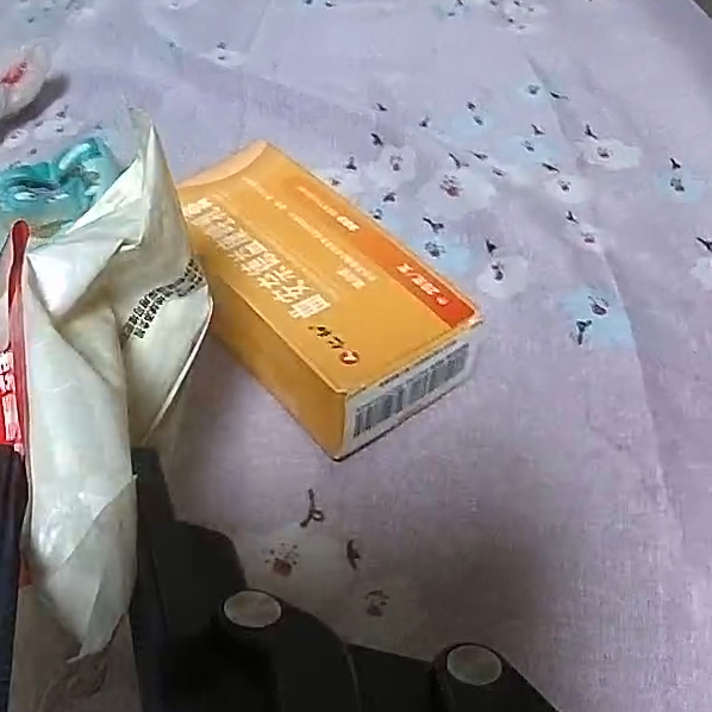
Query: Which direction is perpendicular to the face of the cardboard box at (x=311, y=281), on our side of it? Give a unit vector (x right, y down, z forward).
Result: [-0.02, -0.69, -0.73]
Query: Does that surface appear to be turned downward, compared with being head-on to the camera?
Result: no
